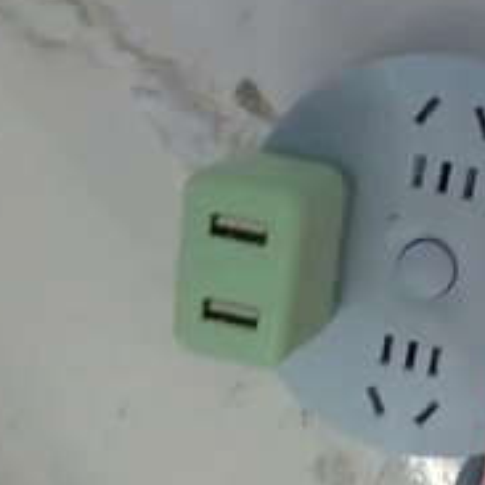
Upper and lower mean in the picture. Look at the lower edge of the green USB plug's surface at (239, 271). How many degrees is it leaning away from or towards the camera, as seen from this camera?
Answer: Away by 12°.
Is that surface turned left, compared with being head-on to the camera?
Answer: Yes.
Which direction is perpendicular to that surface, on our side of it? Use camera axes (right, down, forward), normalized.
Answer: x=-0.35, y=0.18, z=-0.92
